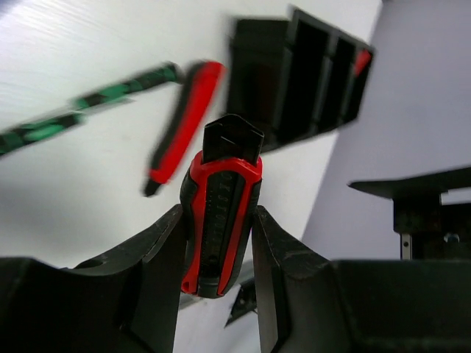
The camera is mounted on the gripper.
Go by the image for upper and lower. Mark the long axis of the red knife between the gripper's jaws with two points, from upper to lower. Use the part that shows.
(232, 114) and (209, 298)
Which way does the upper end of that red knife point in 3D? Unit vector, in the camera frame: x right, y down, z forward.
(0.12, -0.86, -0.49)
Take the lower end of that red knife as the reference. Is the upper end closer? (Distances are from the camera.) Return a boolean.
true
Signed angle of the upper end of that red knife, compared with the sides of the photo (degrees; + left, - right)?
-7
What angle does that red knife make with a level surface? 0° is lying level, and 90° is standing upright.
5°
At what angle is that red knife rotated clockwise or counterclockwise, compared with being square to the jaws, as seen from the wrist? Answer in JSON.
{"direction": "clockwise", "degrees": 7}
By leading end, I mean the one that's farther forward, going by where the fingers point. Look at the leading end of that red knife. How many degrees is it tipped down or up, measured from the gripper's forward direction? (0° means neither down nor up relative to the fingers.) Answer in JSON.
{"direction": "up", "degrees": 69}
